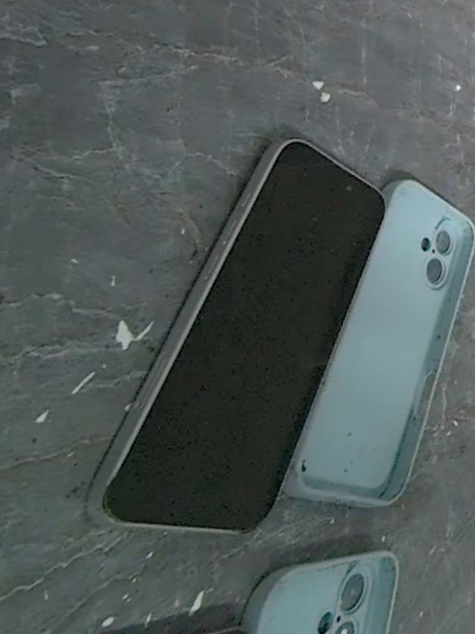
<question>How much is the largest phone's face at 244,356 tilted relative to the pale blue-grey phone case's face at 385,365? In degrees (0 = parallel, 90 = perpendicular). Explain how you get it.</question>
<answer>Normal (right, down, forward): [0.67, -0.02, -0.74]
Other normal: [0.70, -0.01, -0.72]
Result: 2°</answer>
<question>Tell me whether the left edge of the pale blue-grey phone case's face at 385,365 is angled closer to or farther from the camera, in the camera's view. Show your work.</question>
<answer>Normal (right, down, forward): [0.70, -0.01, -0.72]
Result: closer</answer>
